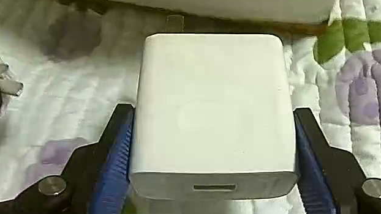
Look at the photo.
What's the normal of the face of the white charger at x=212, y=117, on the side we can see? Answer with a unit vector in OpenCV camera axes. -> x=-0.07, y=-0.43, z=-0.90
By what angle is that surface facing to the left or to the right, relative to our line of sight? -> To the left by 1 deg
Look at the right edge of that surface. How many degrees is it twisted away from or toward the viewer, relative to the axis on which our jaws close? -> Toward the viewer by 1 deg
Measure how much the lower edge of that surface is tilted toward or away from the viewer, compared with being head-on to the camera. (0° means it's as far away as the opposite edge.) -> Toward the viewer by 24 deg
